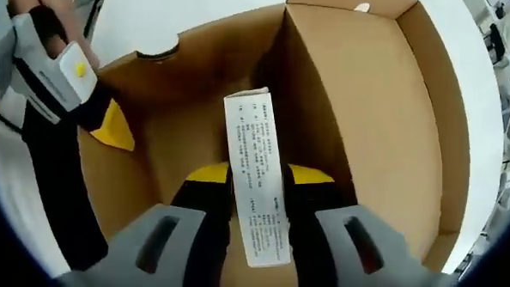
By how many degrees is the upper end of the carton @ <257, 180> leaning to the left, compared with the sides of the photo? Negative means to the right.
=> 10
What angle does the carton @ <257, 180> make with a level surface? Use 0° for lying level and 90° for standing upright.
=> 2°
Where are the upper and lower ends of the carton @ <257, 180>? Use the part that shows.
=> <243, 91> and <273, 267>
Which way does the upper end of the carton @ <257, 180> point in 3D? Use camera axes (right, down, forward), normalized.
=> x=-0.16, y=-0.99, z=0.03
